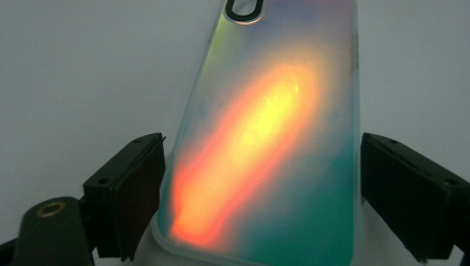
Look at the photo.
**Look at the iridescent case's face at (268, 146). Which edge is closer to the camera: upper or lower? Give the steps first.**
Normal (right, down, forward): (0.02, -0.37, -0.93)
Result: lower

